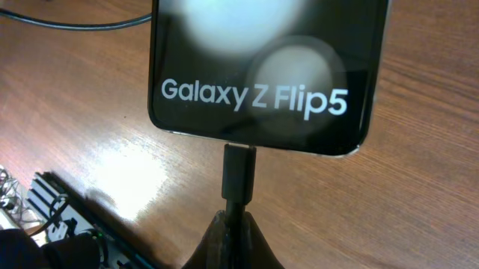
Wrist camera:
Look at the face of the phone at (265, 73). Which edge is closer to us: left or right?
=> Right.
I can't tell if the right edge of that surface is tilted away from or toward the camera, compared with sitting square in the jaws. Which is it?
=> Toward.
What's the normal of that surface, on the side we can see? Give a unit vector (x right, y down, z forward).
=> x=-0.34, y=0.07, z=-0.94
